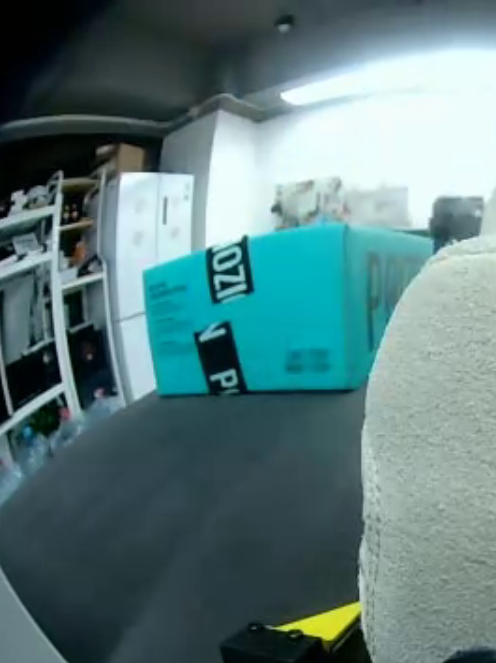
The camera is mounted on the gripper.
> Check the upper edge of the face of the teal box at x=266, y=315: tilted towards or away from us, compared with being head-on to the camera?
towards
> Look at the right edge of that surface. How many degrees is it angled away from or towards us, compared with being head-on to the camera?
33 degrees towards
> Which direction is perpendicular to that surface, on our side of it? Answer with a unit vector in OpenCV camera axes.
[-0.57, 0.21, -0.79]
